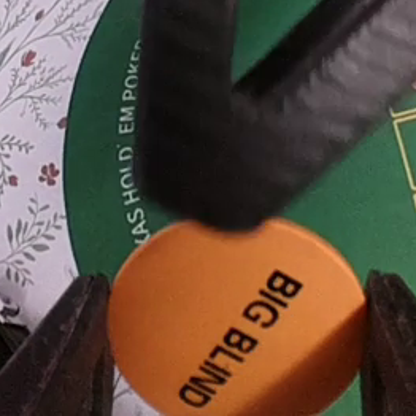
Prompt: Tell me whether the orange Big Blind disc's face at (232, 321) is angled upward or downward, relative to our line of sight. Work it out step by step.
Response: Normal (right, down, forward): (-0.13, 0.28, -0.95)
Result: downward

